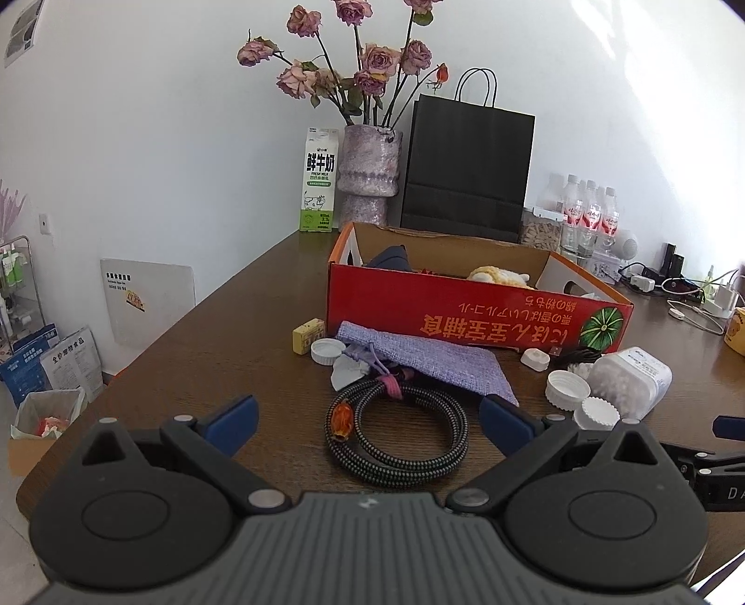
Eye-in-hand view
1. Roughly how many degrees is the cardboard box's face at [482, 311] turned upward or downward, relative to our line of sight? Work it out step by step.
Normal (right, down, forward): (-0.02, 0.42, -0.91)
Result: 27° downward
